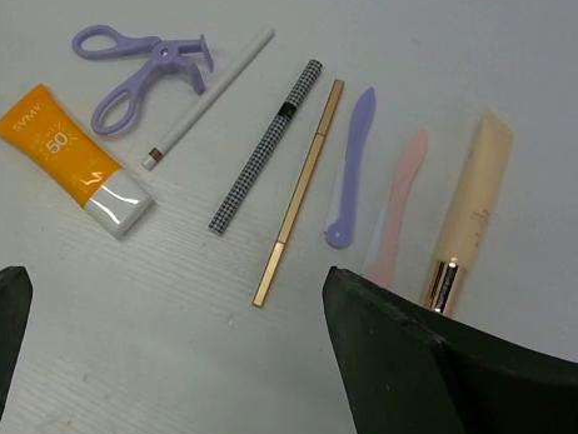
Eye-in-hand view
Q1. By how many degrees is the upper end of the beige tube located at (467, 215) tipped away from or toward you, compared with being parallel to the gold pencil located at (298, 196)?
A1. 3° away

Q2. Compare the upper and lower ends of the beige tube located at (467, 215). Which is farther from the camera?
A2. Upper

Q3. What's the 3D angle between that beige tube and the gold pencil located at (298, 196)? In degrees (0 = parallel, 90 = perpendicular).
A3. 4°

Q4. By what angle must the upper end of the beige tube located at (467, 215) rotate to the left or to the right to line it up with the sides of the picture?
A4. Turn it 19° left

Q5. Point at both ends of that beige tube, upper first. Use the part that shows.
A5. (503, 113) and (433, 311)

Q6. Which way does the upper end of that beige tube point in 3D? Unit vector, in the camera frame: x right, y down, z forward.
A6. [0.38, -0.88, 0.27]

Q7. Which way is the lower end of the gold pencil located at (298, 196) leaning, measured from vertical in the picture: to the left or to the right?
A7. Left

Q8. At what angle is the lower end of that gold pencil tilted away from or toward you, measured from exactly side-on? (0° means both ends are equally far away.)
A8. 17° toward

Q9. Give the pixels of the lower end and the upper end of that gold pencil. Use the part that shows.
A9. (257, 307) and (340, 80)

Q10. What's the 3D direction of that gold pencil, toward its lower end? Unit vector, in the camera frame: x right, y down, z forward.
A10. [-0.33, 0.91, -0.23]

